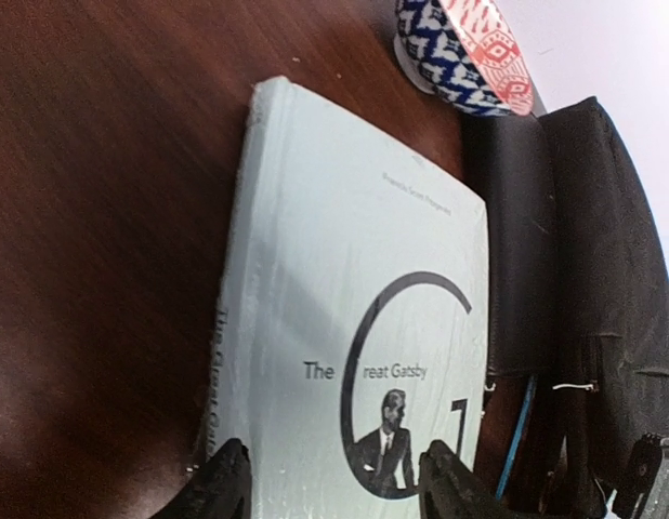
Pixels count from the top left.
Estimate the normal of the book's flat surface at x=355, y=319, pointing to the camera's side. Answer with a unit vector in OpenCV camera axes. x=0.65, y=-0.11, z=-0.75
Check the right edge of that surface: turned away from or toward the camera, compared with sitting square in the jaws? Away from the camera.
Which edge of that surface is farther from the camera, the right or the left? The right edge.
